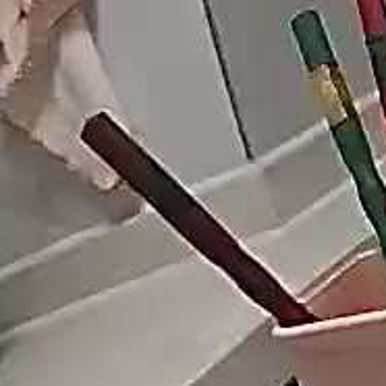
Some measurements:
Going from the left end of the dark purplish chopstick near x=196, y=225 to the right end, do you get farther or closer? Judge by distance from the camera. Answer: Farther
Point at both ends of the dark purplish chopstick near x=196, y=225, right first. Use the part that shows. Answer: x=310, y=332 and x=86, y=120
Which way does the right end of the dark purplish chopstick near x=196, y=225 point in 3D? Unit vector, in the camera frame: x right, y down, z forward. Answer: [0.73, 0.67, 0.12]
